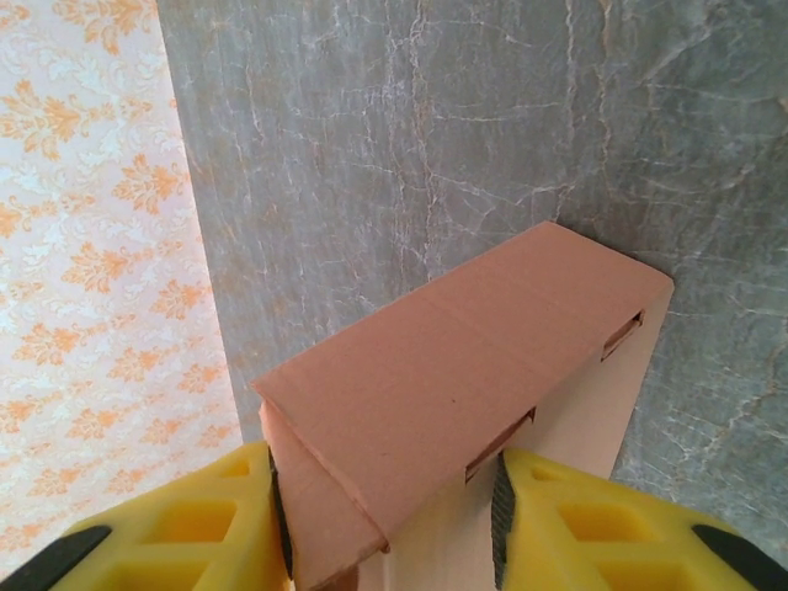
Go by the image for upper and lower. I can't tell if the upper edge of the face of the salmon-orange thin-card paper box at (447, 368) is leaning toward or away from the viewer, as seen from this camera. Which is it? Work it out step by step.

Normal (right, down, forward): [0.02, -0.78, -0.62]
Result: Away from the viewer

